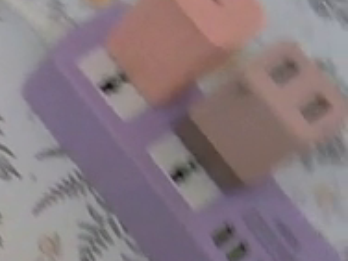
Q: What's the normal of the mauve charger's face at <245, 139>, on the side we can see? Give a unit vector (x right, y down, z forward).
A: (-0.63, 0.42, -0.65)
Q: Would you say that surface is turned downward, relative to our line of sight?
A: Yes
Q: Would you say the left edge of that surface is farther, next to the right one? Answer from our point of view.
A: Yes
